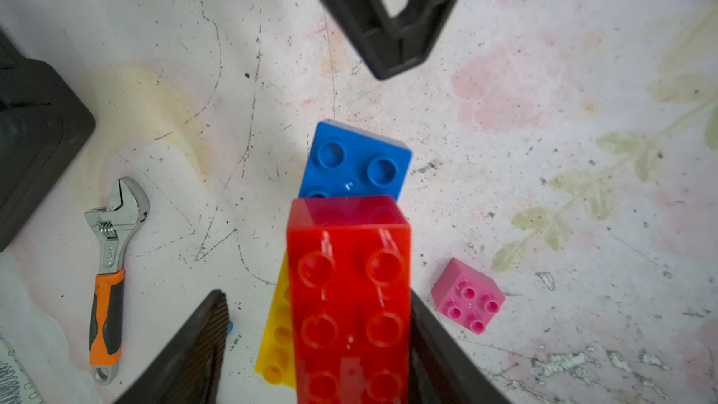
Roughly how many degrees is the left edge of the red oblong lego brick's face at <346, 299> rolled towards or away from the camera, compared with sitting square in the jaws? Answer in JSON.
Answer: {"direction": "away", "degrees": 3}
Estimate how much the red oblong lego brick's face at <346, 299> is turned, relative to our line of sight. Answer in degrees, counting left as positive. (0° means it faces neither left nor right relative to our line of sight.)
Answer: -3
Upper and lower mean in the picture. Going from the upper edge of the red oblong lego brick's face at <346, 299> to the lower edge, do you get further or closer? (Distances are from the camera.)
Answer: further
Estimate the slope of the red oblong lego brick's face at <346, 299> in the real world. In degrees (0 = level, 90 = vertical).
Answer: 8 degrees
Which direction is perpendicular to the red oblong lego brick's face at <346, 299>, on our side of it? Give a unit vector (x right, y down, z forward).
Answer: (0.11, 0.28, -0.96)
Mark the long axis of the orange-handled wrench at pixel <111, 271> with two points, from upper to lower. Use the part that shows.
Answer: <122, 177> and <97, 386>
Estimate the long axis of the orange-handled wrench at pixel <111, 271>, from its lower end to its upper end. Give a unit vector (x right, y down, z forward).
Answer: (0.28, -0.91, -0.31)
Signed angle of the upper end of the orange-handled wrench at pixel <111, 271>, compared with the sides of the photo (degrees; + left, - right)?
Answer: -7
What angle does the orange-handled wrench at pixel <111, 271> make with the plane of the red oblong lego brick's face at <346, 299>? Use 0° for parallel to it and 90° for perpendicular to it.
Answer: 4 degrees
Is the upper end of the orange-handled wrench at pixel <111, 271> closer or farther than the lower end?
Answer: closer
